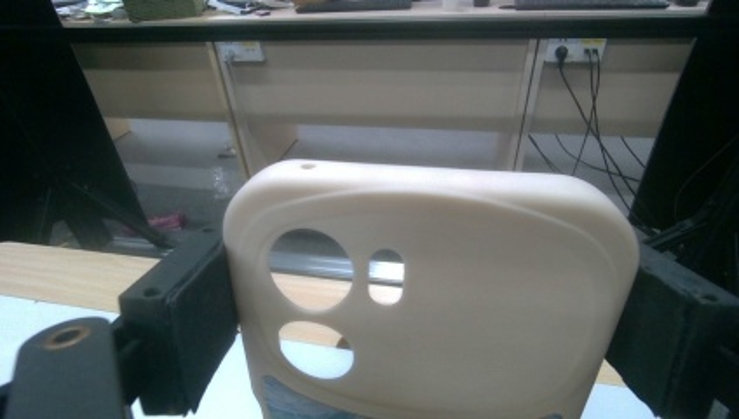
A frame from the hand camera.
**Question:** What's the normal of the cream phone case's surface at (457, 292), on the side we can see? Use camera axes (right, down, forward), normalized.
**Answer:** [-0.15, 0.34, -0.93]

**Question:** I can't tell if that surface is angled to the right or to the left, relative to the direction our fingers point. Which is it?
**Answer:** left

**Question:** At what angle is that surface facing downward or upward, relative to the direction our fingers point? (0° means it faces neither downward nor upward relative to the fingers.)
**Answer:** 2 degrees down

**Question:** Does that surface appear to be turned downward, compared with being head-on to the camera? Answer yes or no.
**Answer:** yes

